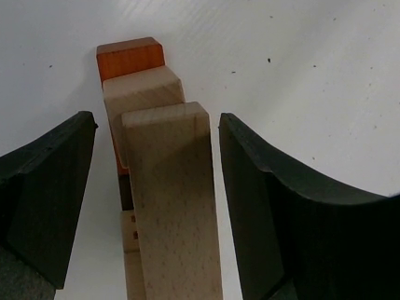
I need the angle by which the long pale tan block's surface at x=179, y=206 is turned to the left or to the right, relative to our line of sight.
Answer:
11° to the right
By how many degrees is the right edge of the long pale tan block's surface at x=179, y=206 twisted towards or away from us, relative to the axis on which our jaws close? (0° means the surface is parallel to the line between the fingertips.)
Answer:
8° away from us
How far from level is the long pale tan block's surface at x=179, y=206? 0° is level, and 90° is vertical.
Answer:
2°
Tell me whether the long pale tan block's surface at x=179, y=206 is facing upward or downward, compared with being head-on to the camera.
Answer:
downward
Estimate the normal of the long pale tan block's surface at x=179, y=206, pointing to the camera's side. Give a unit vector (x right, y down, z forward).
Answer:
x=0.21, y=0.40, z=-0.89
